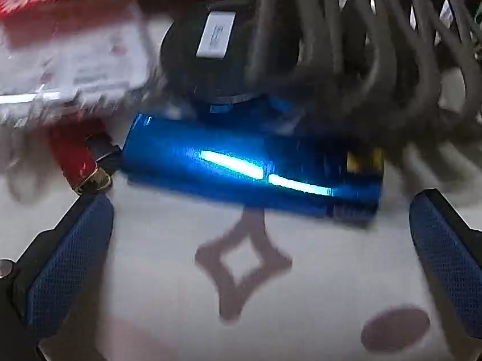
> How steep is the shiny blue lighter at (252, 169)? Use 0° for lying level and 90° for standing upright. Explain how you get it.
Ends: right (380, 190); left (125, 141)
Axis, left to right (right, down, forward): (0.97, 0.19, -0.16)
Up: (-0.11, -0.31, -0.94)
Result: 1°
